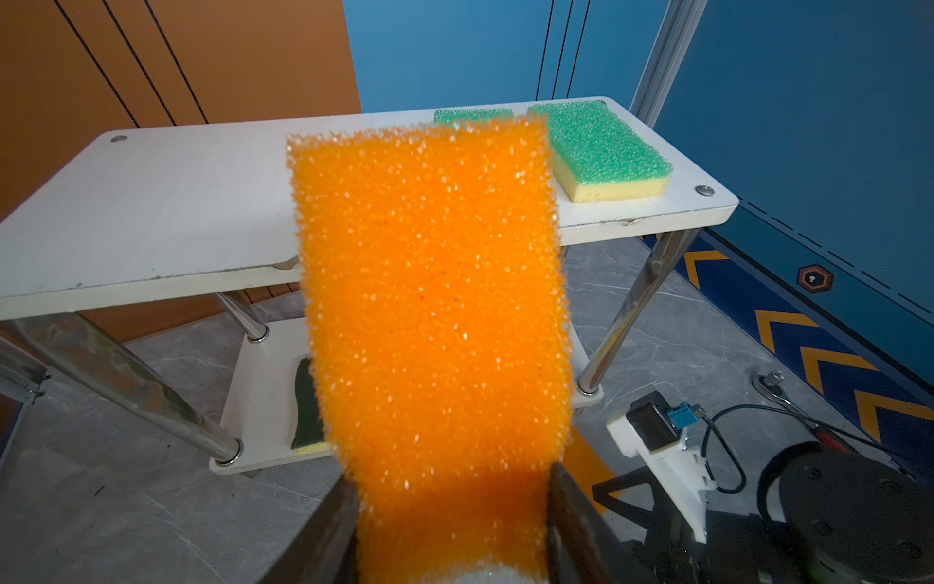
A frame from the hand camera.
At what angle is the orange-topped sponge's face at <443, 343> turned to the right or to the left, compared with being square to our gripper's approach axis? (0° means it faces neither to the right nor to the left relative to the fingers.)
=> right by 6°
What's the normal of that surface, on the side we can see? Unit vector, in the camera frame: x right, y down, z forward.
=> [0.14, -0.03, -0.99]
